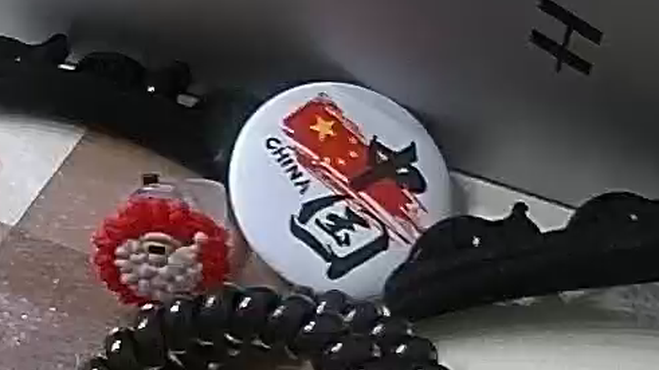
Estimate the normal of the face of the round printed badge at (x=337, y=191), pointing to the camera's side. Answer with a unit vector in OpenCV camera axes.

(0.24, -0.35, -0.91)

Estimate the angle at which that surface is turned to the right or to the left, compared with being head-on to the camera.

15 deg to the right

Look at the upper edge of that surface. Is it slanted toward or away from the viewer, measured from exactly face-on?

away from the viewer

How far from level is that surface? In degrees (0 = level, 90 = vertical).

23 deg

